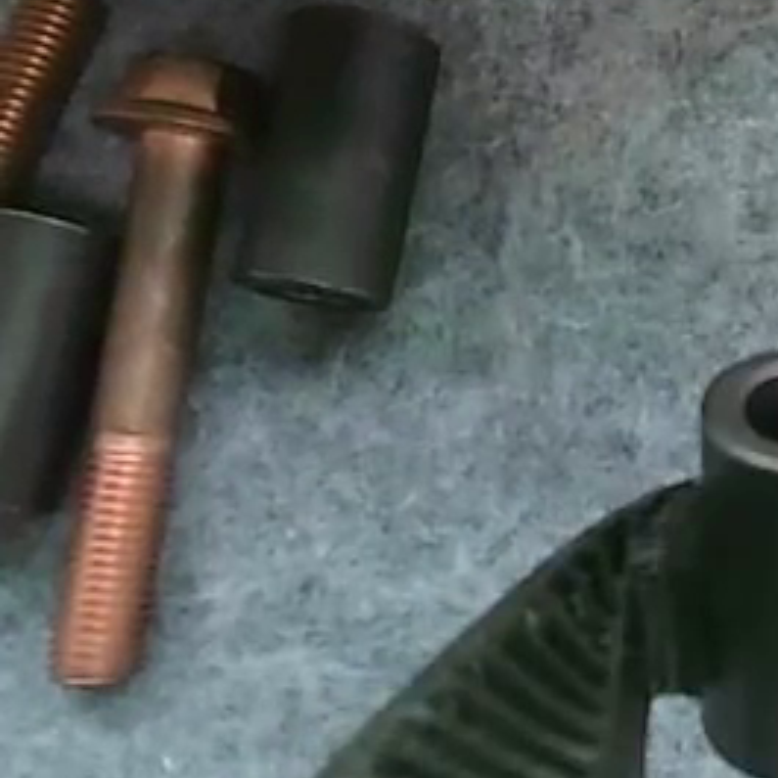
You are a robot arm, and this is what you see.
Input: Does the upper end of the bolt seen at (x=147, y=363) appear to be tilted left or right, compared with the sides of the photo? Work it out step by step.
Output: Ends: upper (x=199, y=57); lower (x=95, y=685)
Result: Right.
